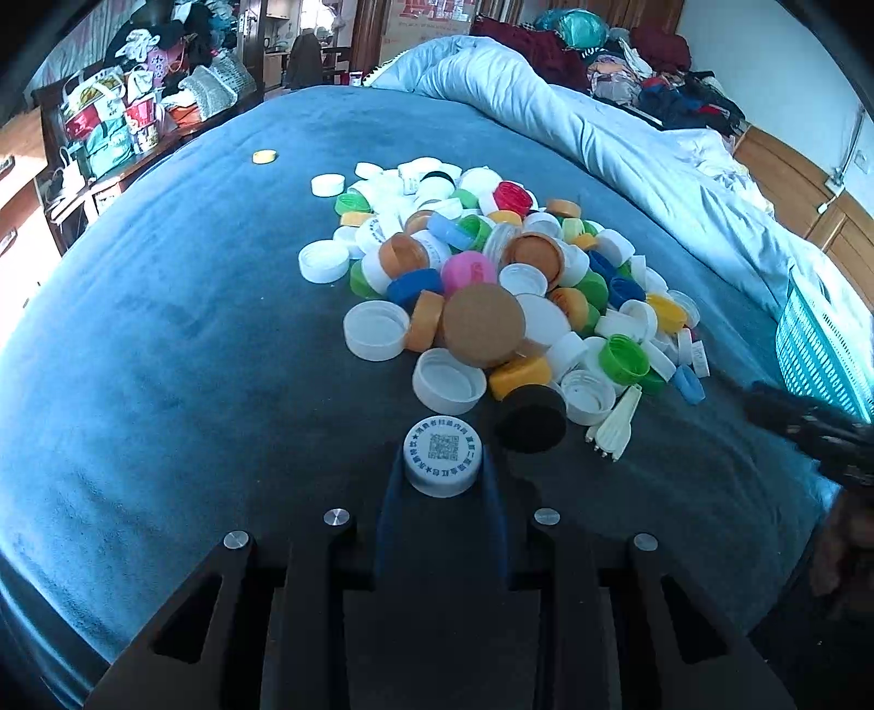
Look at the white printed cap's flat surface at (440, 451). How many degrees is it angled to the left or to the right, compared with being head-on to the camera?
to the right by 2 degrees
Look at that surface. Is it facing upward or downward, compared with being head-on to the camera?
upward
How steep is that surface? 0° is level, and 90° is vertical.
9 degrees
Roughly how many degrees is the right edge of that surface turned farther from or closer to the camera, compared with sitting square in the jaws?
farther from the camera by 1 degree
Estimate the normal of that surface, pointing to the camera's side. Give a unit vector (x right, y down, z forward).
[0.03, -0.69, -0.72]
